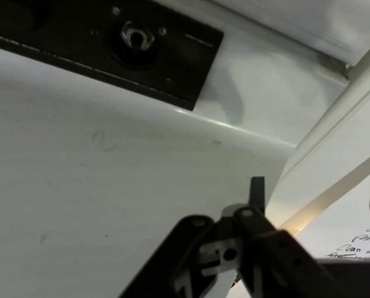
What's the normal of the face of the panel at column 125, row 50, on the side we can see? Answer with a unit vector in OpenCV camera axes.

[-0.08, 0.67, -0.74]

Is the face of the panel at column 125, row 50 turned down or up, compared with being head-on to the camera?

down

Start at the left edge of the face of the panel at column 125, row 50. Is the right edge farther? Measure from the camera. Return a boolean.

false

